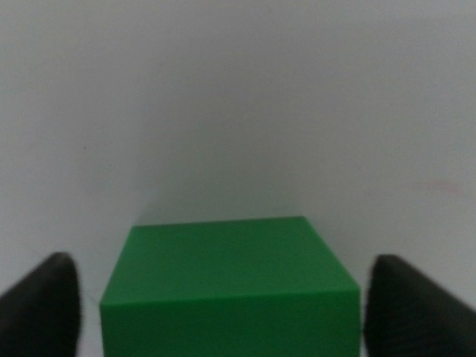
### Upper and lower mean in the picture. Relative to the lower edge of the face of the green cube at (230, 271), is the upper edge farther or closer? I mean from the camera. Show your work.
Normal (right, down, forward): x=-0.01, y=-0.98, z=-0.21
Result: farther

